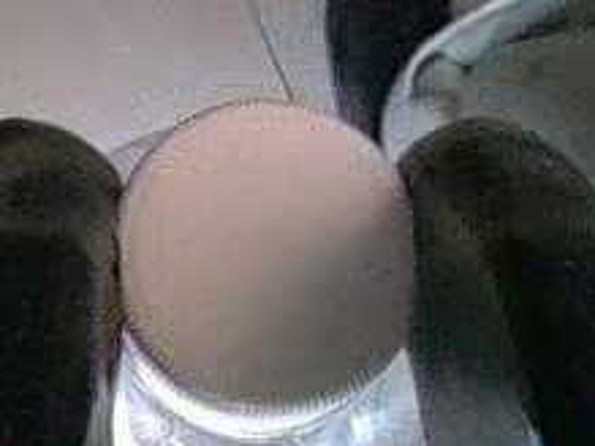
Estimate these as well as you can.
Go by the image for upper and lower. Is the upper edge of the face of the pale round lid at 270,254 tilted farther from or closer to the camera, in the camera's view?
Farther.
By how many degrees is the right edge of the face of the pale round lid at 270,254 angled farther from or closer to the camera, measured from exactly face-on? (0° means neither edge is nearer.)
Farther by 5°.
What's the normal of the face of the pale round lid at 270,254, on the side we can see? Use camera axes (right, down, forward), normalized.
[0.11, -0.30, -0.95]
